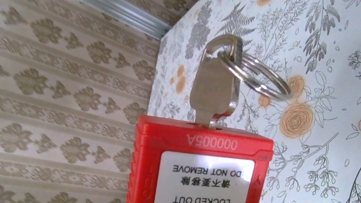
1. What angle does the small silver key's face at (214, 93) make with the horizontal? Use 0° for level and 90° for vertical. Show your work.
Normal (right, down, forward): x=-0.79, y=-0.36, z=-0.50
Up: x=-0.84, y=-0.31, z=-0.45
Result: 5°.
